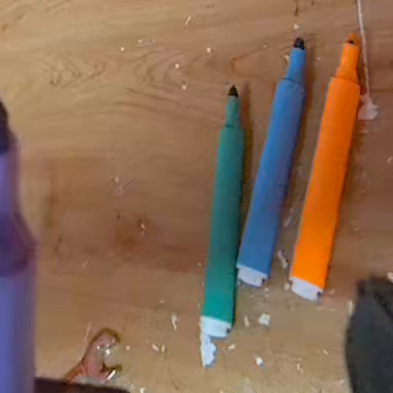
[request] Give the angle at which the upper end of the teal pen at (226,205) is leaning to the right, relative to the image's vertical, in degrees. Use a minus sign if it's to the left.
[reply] 4
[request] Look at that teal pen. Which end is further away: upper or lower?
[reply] the upper end
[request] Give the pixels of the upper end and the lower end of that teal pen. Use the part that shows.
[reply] (235,86) and (216,338)
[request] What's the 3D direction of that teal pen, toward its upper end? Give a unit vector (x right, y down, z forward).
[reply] x=0.14, y=-0.96, z=0.25
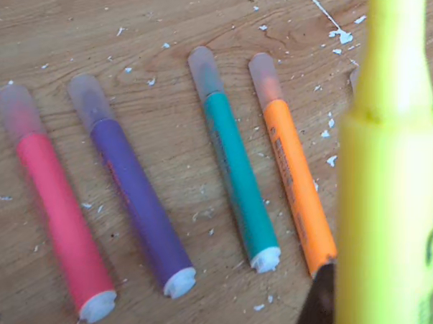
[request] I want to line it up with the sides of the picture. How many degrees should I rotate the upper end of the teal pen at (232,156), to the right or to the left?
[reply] turn it to the right by 18°
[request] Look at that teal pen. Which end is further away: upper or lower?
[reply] the upper end
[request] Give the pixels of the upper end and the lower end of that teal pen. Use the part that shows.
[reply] (196,47) and (270,271)
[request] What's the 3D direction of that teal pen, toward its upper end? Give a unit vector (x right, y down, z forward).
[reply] x=-0.30, y=-0.83, z=0.47
